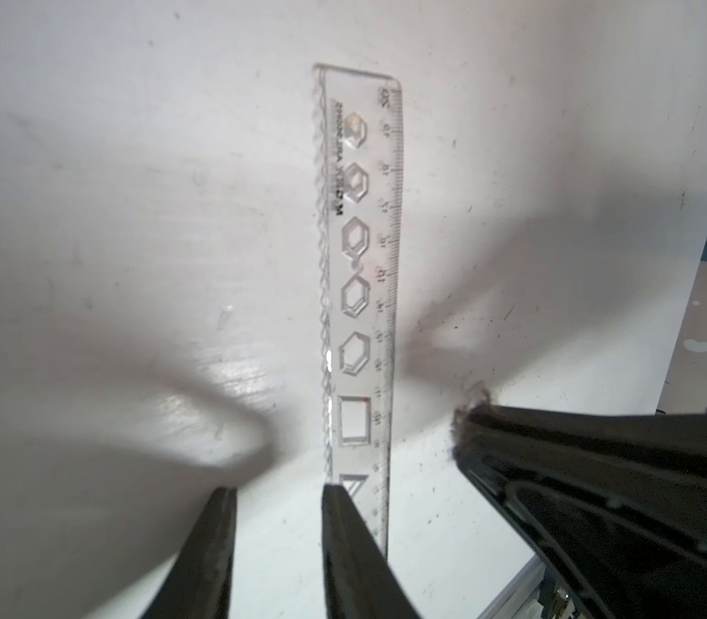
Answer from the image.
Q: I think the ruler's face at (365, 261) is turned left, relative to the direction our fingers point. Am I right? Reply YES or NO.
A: NO
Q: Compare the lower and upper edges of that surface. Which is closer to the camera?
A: The upper edge.
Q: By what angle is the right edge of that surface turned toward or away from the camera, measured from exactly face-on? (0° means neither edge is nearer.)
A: 46 degrees away from the camera.
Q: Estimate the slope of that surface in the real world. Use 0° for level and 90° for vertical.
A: 2 degrees.
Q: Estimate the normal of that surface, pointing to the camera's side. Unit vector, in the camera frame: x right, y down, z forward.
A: (0.68, 0.25, -0.69)
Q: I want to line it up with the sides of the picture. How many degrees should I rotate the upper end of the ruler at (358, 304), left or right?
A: 0 degrees.
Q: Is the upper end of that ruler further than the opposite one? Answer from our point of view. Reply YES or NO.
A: NO
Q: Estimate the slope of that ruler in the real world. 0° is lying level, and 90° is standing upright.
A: 0 degrees.
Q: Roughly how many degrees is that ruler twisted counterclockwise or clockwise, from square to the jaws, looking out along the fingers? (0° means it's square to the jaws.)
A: 4 degrees counterclockwise.
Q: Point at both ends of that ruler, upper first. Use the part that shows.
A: (358, 59) and (357, 551)
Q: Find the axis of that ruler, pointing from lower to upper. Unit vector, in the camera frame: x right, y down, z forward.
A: (0.00, -0.94, -0.34)
